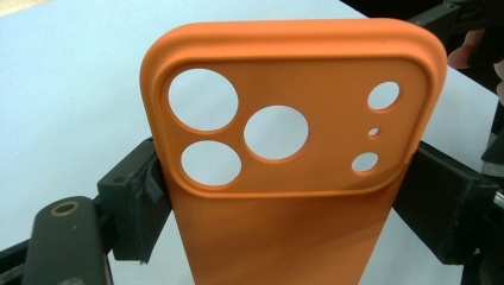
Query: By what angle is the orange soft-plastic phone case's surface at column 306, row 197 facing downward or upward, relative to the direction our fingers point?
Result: 13° down
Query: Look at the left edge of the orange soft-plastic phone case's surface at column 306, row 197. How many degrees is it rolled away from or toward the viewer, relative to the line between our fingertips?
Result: 0°
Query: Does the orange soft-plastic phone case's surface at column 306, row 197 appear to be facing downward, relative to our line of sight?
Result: yep
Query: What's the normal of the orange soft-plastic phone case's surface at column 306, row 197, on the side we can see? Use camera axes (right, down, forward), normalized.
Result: x=0.00, y=0.51, z=-0.86
